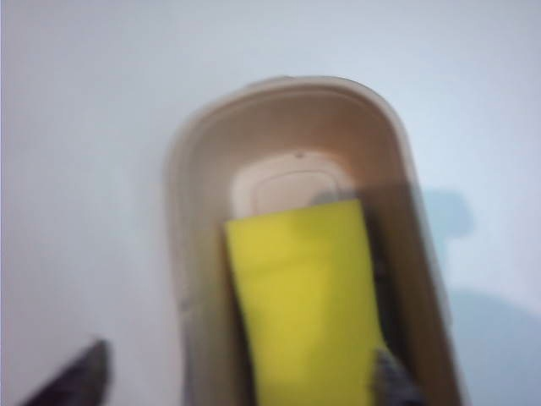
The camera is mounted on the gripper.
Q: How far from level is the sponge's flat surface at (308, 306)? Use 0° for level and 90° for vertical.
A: 3 degrees
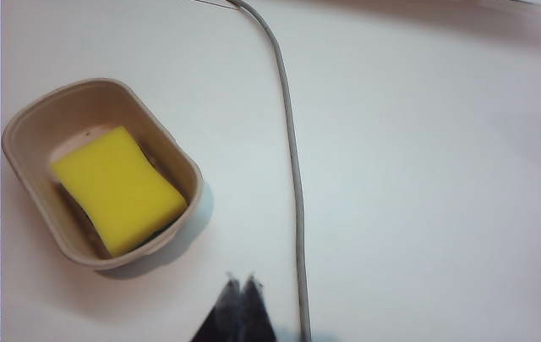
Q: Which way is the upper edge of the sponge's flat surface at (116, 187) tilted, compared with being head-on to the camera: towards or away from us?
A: away from us
